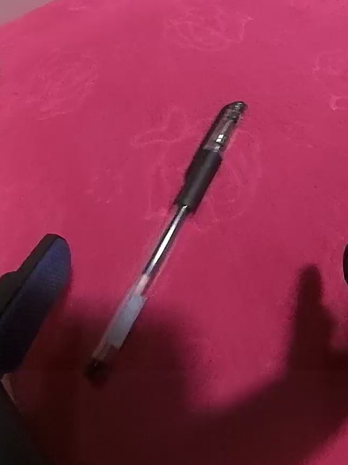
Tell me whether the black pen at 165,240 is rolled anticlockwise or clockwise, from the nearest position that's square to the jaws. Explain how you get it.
Ends: upper 238,99; lower 93,378
Axis, lower to upper (right, down, forward): (0.45, -0.88, 0.17)
Fingers: (0.08, -0.49, 0.87)
Result: Clockwise
